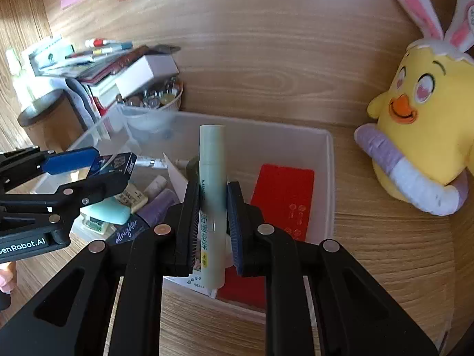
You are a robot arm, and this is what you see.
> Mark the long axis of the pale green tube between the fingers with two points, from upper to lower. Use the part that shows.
(x=214, y=125) and (x=211, y=289)
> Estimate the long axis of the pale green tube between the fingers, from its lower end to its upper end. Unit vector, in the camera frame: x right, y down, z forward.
x=0.01, y=-1.00, z=-0.06
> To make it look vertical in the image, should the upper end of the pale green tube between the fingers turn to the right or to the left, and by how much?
turn it 1 degree left
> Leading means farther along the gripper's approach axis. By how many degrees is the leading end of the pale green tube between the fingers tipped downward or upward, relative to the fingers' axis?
68 degrees up
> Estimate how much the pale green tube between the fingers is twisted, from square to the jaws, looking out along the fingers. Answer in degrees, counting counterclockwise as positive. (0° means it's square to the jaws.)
-1
